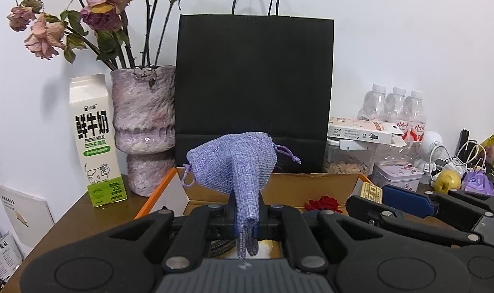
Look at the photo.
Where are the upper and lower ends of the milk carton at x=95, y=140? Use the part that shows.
x=87, y=75 and x=112, y=204
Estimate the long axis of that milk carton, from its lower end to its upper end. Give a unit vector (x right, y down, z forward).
(-0.02, -0.95, -0.33)
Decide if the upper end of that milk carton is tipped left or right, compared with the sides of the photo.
Left
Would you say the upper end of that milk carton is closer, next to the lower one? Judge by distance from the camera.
Yep
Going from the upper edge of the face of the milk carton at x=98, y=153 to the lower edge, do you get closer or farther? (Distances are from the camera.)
Farther
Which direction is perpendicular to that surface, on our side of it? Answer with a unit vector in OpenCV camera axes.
(0.64, 0.26, -0.72)
